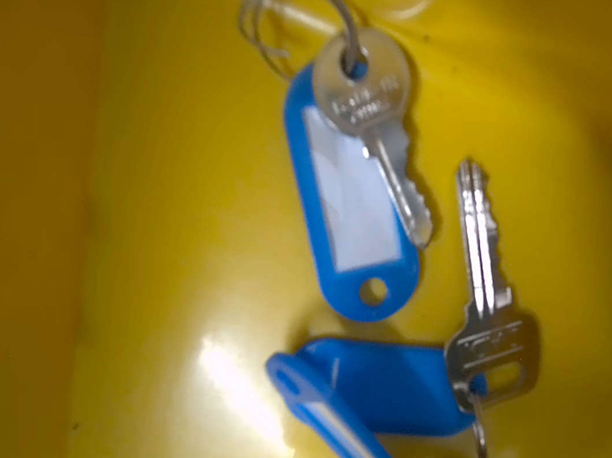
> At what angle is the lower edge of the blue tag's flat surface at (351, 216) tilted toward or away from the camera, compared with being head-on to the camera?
away from the camera by 7 degrees
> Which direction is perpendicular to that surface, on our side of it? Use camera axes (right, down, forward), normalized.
(-0.09, 0.15, -0.98)
